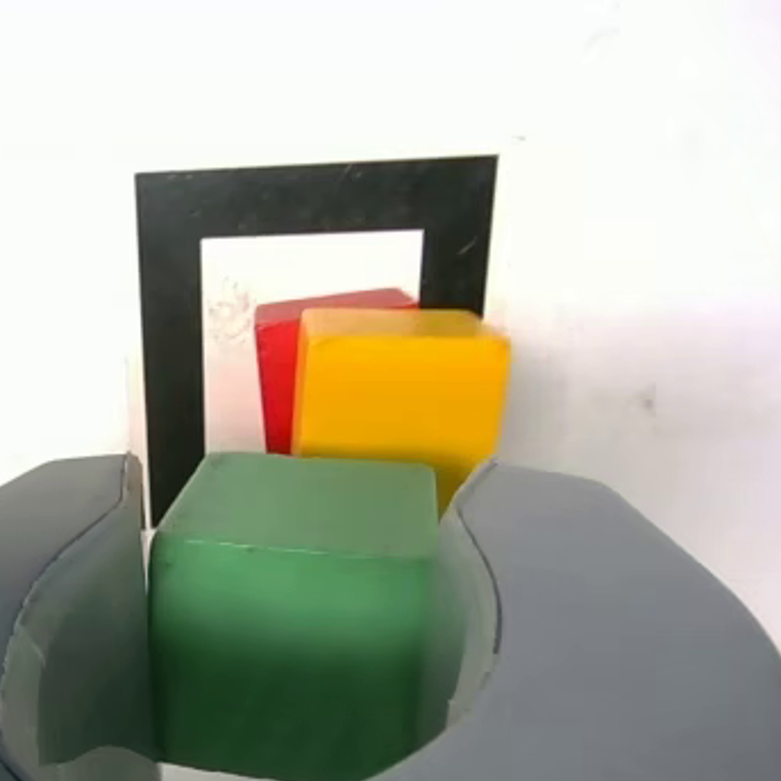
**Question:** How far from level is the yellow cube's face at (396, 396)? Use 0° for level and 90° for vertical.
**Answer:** 2 degrees

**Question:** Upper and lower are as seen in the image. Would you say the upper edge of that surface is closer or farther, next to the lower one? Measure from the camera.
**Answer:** Closer

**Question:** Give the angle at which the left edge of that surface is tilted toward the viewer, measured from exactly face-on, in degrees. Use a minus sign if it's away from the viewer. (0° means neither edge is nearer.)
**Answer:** 8

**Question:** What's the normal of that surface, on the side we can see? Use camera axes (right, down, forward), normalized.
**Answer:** [0.13, 0.19, -0.97]

